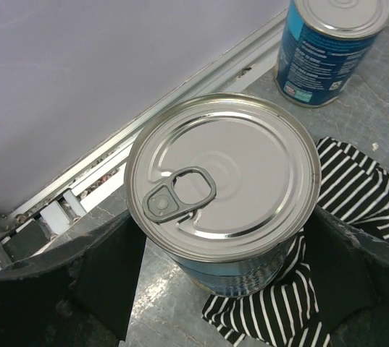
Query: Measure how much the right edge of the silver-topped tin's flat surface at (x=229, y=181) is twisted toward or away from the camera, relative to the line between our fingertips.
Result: 3 deg toward the camera
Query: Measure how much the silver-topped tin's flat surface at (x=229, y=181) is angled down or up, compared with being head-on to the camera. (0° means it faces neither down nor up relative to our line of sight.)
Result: 22 deg up
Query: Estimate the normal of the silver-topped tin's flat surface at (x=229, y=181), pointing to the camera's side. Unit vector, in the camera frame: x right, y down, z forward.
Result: (-0.16, -0.40, -0.90)
